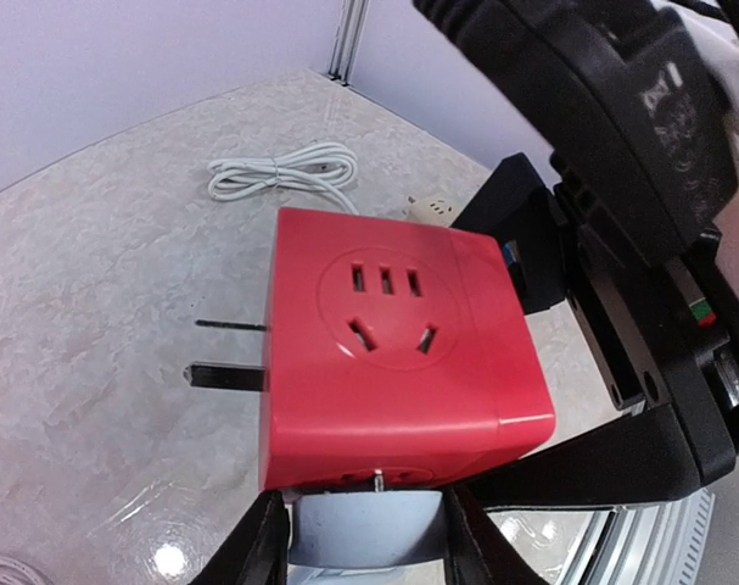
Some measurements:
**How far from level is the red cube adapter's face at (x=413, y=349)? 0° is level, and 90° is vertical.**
2°.

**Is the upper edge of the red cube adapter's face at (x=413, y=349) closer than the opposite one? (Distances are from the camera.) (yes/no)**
No.

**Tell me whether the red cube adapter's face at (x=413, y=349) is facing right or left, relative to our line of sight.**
Right.

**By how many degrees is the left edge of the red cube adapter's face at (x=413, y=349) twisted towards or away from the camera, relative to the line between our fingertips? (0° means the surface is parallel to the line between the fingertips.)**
Towards the camera by 14°.

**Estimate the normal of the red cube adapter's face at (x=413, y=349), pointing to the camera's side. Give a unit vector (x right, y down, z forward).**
(0.25, -0.59, -0.77)

